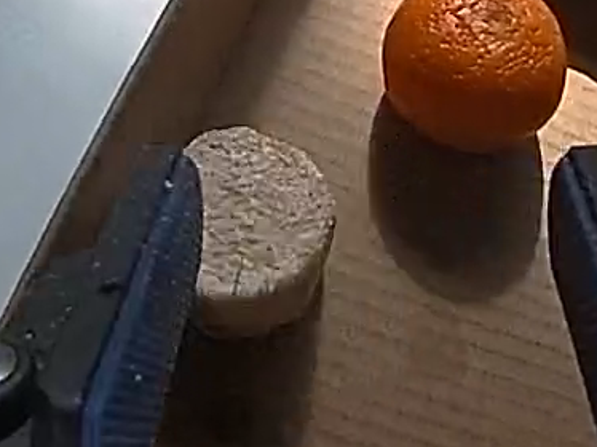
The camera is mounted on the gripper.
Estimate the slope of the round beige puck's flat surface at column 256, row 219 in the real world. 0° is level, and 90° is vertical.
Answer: 6 degrees
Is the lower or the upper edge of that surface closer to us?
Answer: Lower
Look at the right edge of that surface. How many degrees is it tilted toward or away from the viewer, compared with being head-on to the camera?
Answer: 6 degrees away
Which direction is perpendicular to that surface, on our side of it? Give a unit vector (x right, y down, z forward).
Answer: [0.14, -0.39, -0.91]
